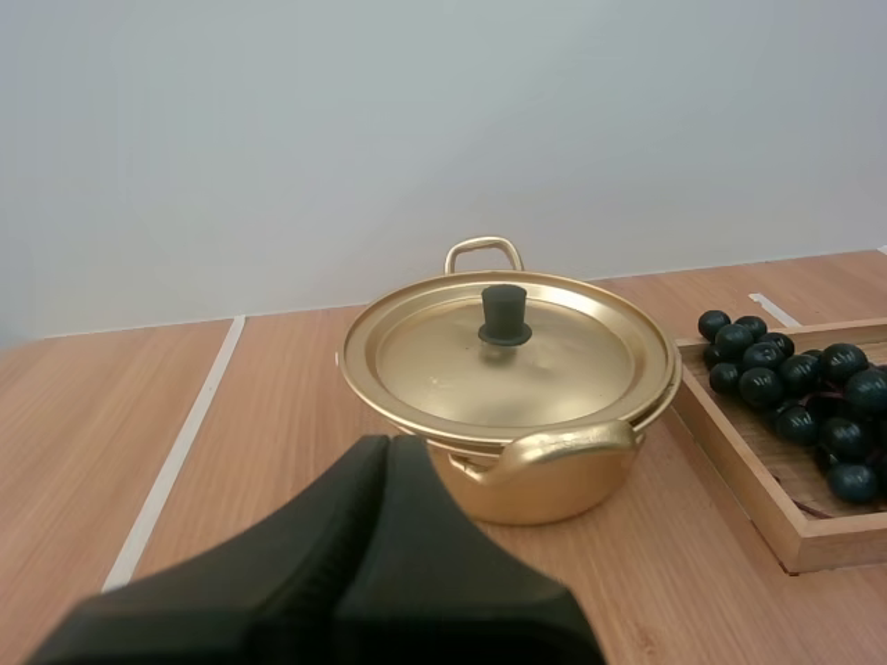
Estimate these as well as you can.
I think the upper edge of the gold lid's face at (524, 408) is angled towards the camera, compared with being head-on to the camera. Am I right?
No.
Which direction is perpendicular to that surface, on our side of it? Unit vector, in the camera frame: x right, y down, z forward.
[-0.03, -0.86, -0.50]
